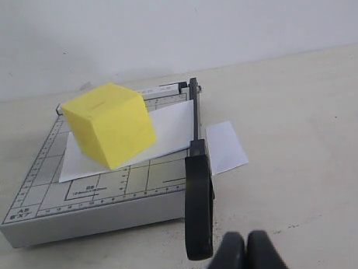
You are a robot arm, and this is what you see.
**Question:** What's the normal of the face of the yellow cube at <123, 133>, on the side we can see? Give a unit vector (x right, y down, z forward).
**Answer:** [0.62, 0.32, -0.71]

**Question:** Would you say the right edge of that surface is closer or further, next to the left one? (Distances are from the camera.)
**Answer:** Further.

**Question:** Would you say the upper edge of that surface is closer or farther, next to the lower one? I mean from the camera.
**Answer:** Closer.

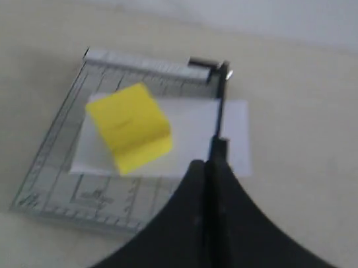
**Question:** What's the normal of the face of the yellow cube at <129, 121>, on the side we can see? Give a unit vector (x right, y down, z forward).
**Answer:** [-0.03, -0.53, -0.85]

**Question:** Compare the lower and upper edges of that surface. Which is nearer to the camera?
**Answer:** Lower.

